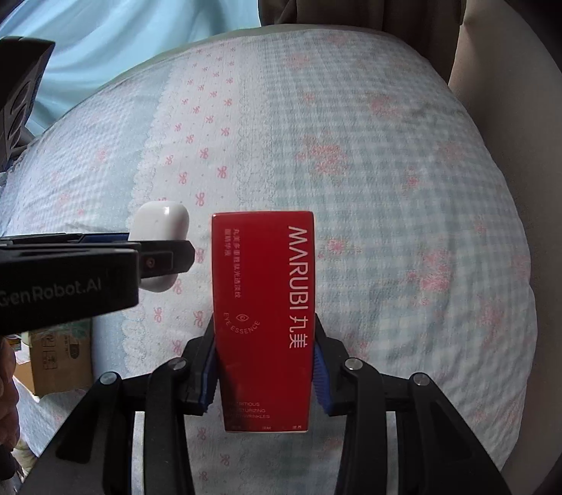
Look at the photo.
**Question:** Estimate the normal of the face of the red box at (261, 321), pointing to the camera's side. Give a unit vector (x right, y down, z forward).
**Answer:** x=0.04, y=-0.05, z=-1.00

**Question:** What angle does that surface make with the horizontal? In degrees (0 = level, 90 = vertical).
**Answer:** 14 degrees

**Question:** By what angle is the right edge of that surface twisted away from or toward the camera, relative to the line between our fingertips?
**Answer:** Toward the camera by 2 degrees

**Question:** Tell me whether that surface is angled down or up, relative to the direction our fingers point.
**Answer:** Up

